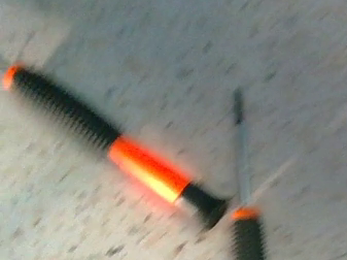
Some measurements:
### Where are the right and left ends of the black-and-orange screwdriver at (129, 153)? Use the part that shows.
(221, 218) and (8, 68)

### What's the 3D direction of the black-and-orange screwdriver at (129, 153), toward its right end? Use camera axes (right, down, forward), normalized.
[0.76, 0.54, -0.35]

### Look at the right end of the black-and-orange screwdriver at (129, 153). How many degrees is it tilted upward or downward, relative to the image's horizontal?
Downward by 35°

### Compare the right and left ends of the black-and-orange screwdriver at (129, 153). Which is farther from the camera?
The left end

